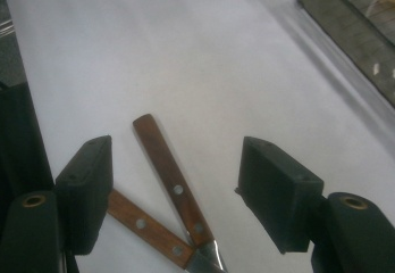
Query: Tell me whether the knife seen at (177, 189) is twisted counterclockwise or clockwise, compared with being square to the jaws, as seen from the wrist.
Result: counterclockwise
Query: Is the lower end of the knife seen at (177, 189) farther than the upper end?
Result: no
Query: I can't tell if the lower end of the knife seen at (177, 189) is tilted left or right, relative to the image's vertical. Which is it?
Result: right
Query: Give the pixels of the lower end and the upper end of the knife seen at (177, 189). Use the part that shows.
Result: (219, 272) and (141, 116)
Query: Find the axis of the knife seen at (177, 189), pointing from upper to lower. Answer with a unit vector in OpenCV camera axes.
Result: [0.48, 0.83, -0.29]
